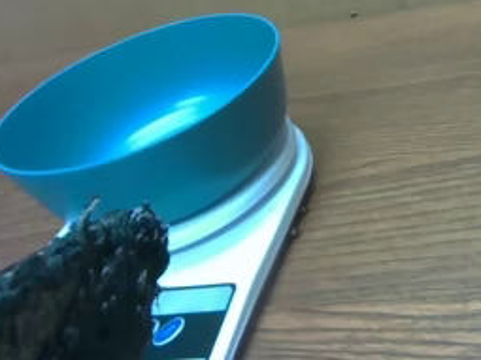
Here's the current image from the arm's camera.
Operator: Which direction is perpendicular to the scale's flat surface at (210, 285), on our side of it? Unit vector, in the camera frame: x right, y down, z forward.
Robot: [-0.37, -0.71, -0.60]
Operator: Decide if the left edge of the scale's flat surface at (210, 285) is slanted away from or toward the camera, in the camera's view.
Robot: away
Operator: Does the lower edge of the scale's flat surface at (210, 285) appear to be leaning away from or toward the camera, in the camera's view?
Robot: toward
